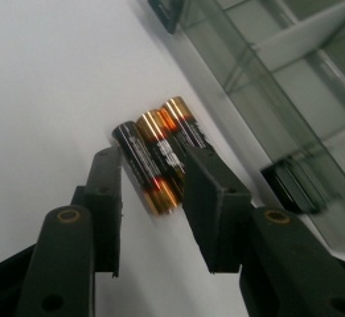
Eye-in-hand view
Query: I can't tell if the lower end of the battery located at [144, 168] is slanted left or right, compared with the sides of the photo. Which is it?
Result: right
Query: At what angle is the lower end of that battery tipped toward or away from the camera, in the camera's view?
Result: 10 degrees toward the camera
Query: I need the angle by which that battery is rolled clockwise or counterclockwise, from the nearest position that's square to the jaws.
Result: 31 degrees counterclockwise
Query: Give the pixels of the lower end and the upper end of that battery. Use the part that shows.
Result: [168, 213] and [121, 124]
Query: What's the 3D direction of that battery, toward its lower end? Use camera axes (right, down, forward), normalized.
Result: x=0.48, y=0.87, z=-0.15
